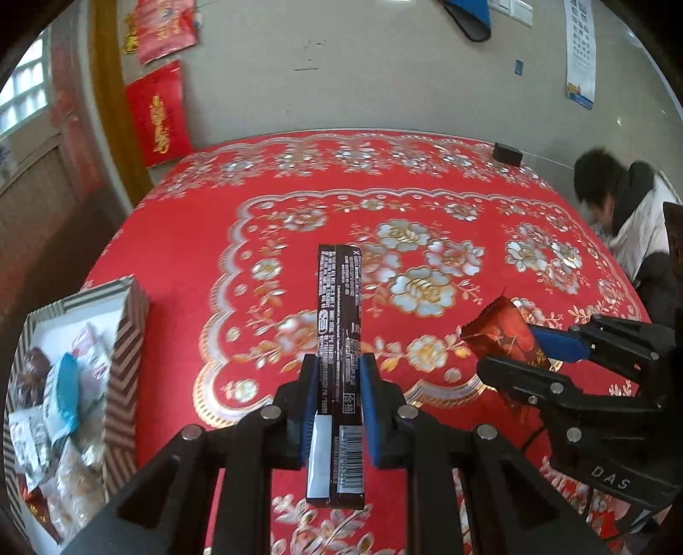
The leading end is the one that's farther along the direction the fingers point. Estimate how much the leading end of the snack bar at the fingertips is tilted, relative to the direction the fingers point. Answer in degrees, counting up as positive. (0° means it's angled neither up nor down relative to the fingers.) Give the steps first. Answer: Ends: upper (341, 244); lower (335, 508)
Axis, lower to upper (right, down, forward): x=0.01, y=-0.83, z=0.56
Fingers: x=-0.03, y=-0.20, z=0.98
Result: 44
